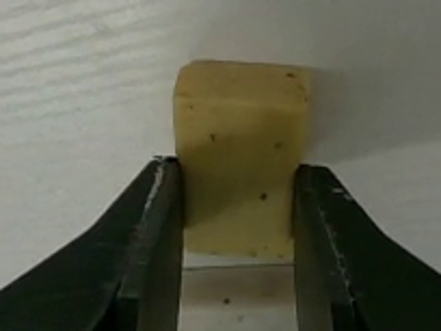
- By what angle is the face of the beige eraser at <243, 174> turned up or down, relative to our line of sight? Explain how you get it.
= Normal (right, down, forward): (-0.14, 0.63, -0.76)
Result: down by 40°
